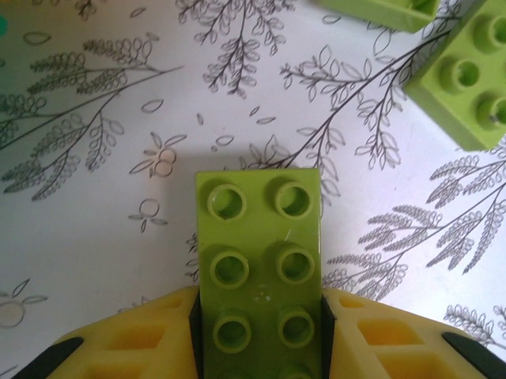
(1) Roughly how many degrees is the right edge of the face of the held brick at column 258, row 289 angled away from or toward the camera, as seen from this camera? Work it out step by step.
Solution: Normal (right, down, forward): [0.04, 0.04, -1.00]
Result: away by 3°
